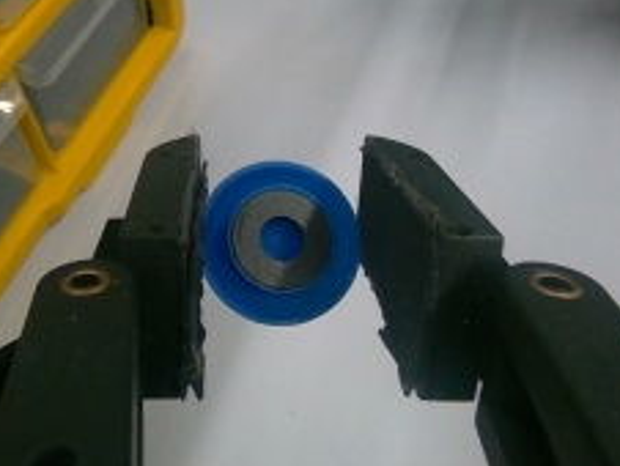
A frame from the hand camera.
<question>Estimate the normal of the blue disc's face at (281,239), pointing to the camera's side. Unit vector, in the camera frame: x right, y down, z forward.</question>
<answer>(0.13, -0.11, -0.99)</answer>
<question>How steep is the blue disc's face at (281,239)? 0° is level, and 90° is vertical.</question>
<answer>19 degrees</answer>
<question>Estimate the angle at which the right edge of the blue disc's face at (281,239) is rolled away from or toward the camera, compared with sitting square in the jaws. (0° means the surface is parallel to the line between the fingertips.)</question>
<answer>0 degrees</answer>
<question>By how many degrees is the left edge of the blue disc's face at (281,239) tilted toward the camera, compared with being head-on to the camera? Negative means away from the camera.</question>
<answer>5</answer>
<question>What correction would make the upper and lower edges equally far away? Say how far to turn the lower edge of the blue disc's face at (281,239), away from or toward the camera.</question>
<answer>turn it 6 degrees away from the camera</answer>
